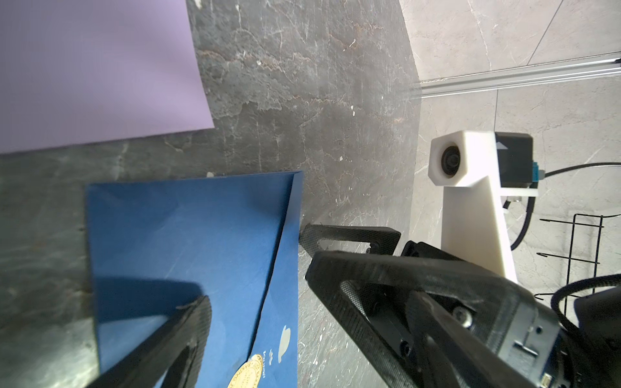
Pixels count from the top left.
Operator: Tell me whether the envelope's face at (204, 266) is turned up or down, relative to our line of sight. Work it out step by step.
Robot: Normal (right, down, forward): x=0.83, y=0.10, z=-0.55
Result: Down
